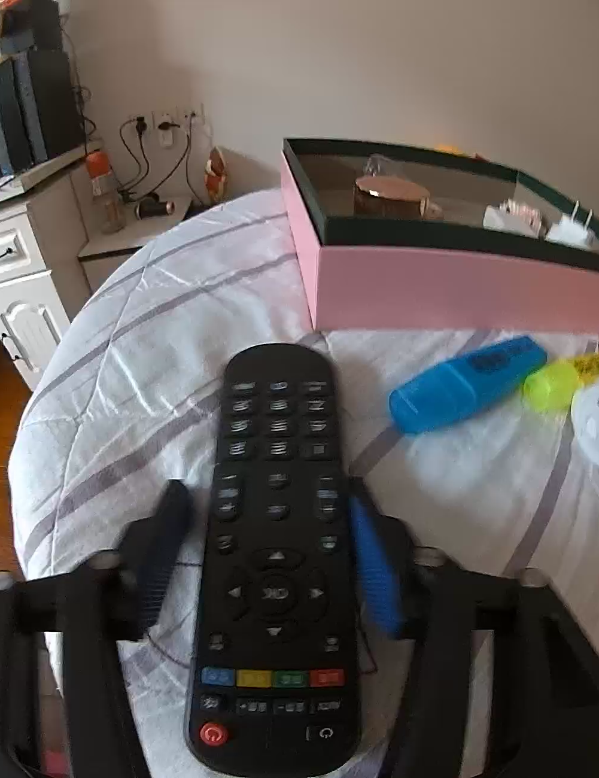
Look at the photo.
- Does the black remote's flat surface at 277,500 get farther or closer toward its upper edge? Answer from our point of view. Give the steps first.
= Normal (right, down, forward): [0.02, -0.68, -0.73]
Result: farther
